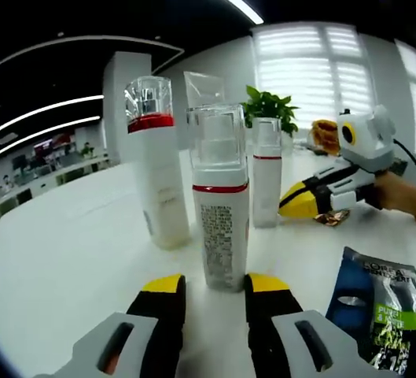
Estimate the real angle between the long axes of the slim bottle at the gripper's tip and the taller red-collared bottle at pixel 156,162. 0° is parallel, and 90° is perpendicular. 1°
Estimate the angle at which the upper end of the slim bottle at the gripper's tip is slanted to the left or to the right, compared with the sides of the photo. 3° left
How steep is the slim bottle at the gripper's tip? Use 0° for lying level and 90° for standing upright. 86°
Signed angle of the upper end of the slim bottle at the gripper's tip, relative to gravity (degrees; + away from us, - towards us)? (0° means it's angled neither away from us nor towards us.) 3
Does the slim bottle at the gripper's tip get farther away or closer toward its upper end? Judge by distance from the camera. Closer
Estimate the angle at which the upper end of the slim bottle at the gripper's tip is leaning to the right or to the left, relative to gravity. 1° left
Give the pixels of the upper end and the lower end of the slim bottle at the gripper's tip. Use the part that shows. 217,104 and 226,291
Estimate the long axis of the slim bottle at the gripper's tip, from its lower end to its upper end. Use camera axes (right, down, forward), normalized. x=-0.08, y=-0.96, z=-0.28
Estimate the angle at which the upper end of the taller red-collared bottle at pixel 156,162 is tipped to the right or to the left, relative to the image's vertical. 8° left
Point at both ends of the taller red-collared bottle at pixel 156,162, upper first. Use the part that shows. 149,75 and 173,248
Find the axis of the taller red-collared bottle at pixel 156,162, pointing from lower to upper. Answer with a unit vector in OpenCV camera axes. x=-0.09, y=-0.96, z=-0.28
